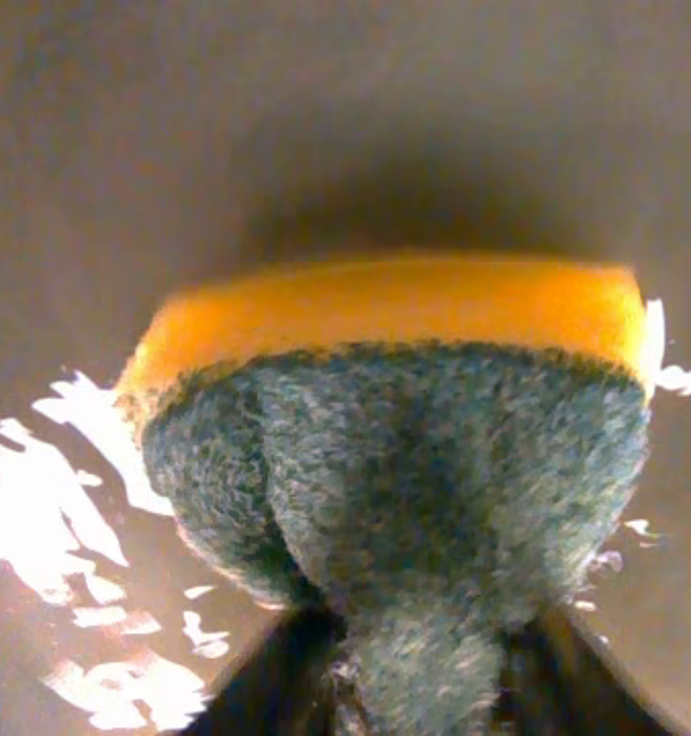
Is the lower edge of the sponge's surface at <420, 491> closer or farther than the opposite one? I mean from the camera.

farther

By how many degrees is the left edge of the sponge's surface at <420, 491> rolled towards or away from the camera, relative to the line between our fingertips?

0°

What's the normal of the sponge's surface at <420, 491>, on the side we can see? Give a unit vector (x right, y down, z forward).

(-0.12, 0.41, -0.90)

